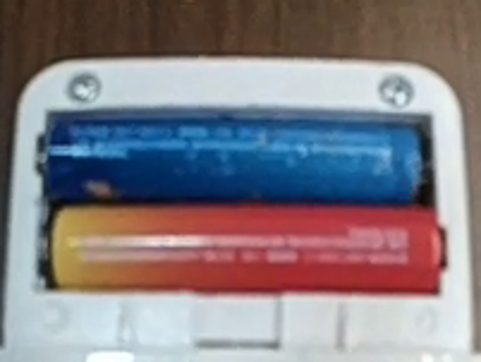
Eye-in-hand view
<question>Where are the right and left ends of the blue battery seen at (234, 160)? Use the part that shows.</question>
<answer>(424, 166) and (44, 161)</answer>
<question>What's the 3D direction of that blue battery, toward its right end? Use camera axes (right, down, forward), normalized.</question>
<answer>x=1.00, y=0.01, z=0.01</answer>
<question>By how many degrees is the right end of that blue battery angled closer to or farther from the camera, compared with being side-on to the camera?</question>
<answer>0°.</answer>
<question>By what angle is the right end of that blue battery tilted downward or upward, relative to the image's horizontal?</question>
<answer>Down by 1°.</answer>
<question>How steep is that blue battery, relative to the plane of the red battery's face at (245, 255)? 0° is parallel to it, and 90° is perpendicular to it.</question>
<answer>0°.</answer>
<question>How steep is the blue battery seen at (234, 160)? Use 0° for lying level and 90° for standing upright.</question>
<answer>0°.</answer>
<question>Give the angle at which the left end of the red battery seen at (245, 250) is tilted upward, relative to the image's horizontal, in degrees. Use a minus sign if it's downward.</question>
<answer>0</answer>
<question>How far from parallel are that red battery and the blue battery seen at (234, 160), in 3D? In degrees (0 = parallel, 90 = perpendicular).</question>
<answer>1°.</answer>
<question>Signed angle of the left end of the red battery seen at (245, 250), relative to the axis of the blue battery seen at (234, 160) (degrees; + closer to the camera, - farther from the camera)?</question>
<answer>0</answer>
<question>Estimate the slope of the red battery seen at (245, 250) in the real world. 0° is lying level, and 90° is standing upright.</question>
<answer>0°.</answer>
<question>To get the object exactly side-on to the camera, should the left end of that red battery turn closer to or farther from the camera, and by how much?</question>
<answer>Turn it farther from the camera by 1°.</answer>
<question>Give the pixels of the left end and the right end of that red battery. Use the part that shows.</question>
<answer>(49, 253) and (441, 252)</answer>
